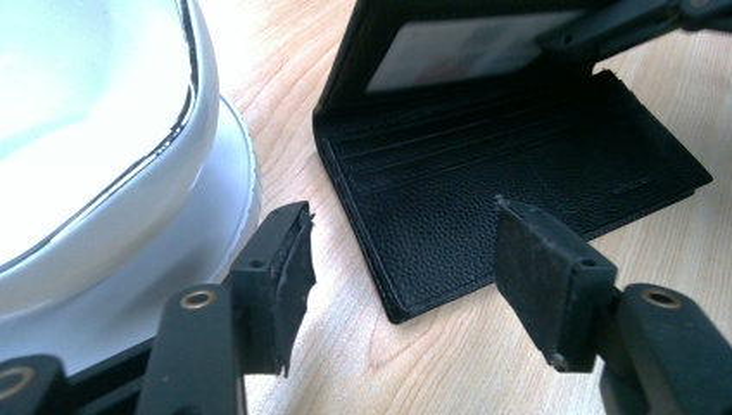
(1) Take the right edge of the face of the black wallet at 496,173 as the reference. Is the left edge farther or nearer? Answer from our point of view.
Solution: nearer
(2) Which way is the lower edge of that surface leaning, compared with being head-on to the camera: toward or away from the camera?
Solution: toward the camera
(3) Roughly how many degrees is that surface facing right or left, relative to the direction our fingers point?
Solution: right by 11 degrees
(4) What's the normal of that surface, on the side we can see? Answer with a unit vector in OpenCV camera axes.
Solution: [0.14, -0.43, -0.89]
